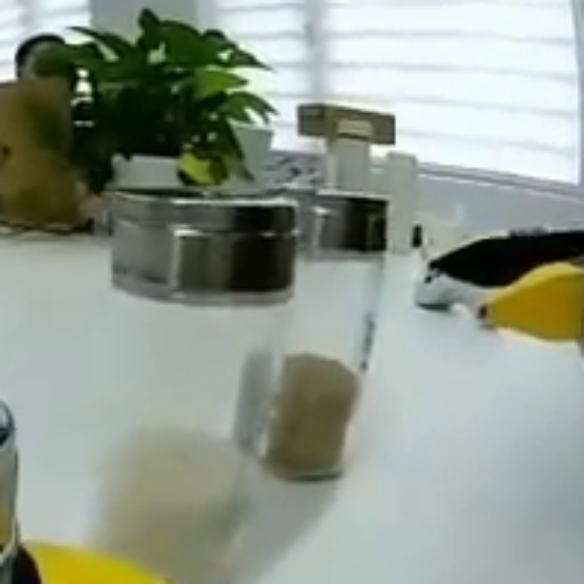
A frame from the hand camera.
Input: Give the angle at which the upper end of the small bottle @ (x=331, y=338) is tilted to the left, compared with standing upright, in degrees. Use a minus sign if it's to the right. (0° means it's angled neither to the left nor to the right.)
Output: -1
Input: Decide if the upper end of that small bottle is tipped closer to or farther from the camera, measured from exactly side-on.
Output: Closer to the camera
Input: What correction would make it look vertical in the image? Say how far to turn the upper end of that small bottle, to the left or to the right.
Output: Turn it 10° to the left
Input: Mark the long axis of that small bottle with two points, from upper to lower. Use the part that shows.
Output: (x=349, y=192) and (x=297, y=481)
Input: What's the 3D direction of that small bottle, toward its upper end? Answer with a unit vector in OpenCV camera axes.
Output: [0.14, -0.97, -0.19]
